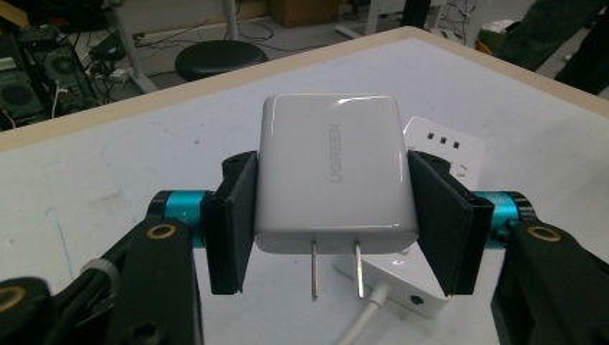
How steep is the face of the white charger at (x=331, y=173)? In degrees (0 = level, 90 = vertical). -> 17 degrees
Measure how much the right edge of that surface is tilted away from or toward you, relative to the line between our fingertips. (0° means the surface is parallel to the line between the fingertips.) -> 0 degrees
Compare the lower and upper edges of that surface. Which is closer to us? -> lower
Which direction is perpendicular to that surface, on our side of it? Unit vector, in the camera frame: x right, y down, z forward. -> x=0.00, y=-0.51, z=-0.86
